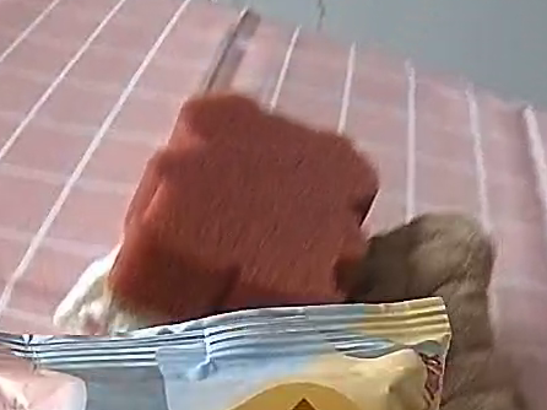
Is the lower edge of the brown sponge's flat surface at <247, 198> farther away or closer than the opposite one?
closer

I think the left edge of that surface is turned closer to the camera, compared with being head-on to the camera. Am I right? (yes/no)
yes

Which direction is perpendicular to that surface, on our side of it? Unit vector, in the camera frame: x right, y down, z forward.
(0.32, -0.80, -0.52)

